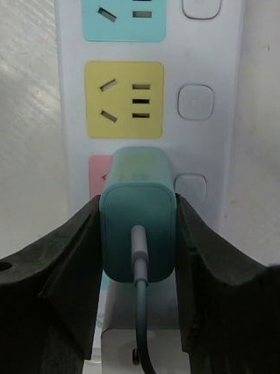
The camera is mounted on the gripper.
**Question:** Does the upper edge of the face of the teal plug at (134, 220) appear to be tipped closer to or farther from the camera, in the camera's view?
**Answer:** closer

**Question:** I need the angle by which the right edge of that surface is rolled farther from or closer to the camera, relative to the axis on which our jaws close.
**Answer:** farther by 3 degrees

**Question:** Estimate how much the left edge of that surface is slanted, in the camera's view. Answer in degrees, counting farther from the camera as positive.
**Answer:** 0

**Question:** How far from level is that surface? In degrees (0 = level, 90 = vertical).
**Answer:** 9 degrees

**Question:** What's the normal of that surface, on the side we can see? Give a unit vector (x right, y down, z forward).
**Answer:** [0.01, 0.27, -0.96]

